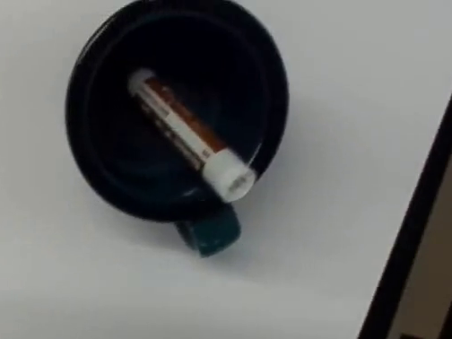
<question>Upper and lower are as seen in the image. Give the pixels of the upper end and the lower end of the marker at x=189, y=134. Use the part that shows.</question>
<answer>x=132, y=74 and x=245, y=194</answer>
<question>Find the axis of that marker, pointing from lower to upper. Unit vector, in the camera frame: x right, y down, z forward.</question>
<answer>x=-0.58, y=-0.61, z=0.53</answer>
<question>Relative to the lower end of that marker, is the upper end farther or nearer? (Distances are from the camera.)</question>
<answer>farther</answer>
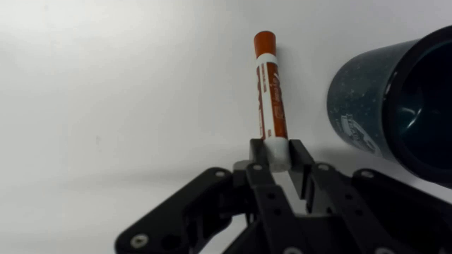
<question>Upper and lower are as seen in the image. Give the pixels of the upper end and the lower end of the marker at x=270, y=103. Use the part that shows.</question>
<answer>x=260, y=31 and x=280, y=171</answer>
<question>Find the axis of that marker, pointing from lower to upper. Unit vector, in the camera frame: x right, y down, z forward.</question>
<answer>x=-0.03, y=-0.87, z=0.49</answer>
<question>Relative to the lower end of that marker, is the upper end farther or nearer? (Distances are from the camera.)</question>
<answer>farther</answer>
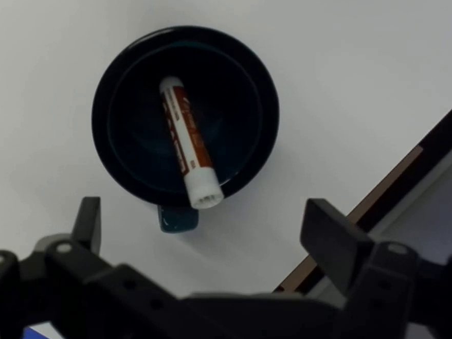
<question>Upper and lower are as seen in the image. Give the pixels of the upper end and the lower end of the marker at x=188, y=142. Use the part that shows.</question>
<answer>x=167, y=77 and x=208, y=207</answer>
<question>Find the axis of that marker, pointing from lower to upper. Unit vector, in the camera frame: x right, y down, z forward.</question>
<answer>x=-0.30, y=-0.84, z=0.46</answer>
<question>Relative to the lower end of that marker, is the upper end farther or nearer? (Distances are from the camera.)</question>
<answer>farther</answer>
